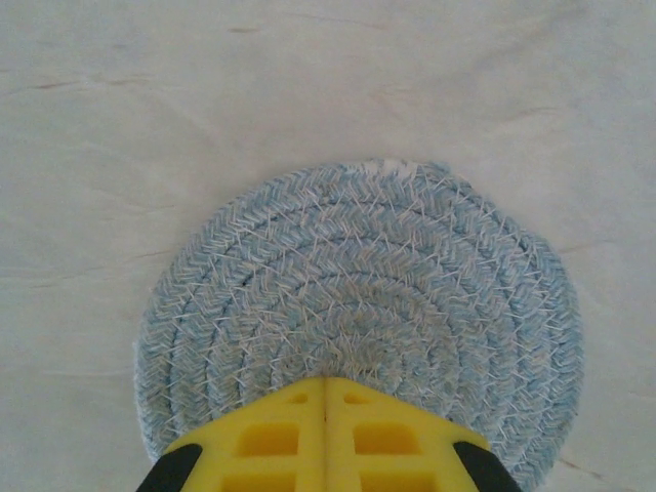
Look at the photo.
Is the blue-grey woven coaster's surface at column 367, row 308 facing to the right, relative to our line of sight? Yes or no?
Yes

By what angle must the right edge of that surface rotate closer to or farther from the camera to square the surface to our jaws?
Turn it closer to the camera by 5 degrees

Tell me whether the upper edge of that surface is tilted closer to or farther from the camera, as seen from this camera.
Closer

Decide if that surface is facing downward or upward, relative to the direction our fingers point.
Up

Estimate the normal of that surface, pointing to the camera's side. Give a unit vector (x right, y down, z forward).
(0.10, 0.09, -0.99)

